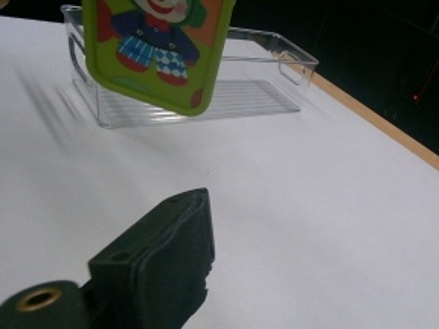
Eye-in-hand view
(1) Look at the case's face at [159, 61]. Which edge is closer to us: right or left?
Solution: the right edge
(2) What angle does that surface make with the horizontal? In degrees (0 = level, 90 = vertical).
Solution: 86 degrees
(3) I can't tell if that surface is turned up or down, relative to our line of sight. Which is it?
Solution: down
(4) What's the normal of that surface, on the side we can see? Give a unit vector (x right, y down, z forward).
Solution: (-0.17, 0.51, -0.84)
